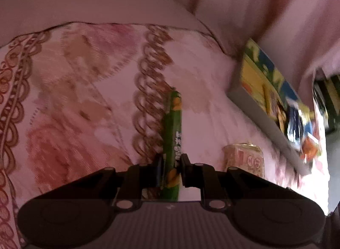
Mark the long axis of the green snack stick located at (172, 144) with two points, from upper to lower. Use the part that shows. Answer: (174, 88) and (169, 200)
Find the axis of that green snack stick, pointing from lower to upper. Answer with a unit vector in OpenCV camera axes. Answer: [0.05, -0.91, 0.42]
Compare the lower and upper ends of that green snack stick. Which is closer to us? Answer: lower
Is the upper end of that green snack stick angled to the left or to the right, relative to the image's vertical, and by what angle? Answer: 3 degrees right
